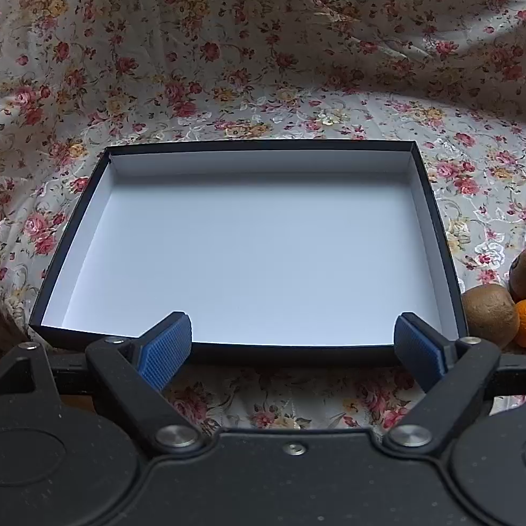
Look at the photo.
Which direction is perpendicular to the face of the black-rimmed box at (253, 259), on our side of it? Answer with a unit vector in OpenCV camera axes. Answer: x=-0.08, y=-0.58, z=-0.81
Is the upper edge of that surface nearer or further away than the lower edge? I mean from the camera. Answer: Further away
